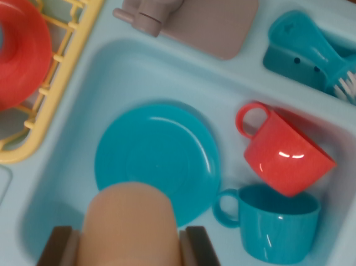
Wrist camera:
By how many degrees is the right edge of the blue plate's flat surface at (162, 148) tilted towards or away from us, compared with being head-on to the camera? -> 2 degrees towards
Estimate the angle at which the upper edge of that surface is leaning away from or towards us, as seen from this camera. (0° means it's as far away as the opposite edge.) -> 8 degrees towards
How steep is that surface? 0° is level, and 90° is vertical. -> 3 degrees
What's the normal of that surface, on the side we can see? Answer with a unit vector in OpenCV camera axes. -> x=-0.01, y=0.11, z=-0.99
